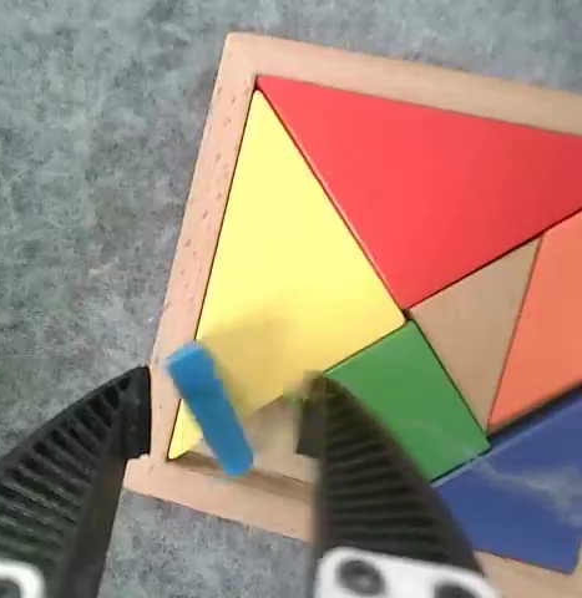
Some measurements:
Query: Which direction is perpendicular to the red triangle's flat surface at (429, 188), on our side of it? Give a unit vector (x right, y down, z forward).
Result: (0.06, 0.01, -1.00)
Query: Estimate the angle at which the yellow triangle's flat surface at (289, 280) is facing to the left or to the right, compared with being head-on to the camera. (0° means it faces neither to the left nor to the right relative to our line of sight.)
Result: to the right by 2°
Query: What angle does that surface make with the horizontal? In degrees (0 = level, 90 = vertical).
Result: 2°
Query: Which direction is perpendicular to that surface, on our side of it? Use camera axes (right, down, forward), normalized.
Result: (0.04, 0.02, -1.00)
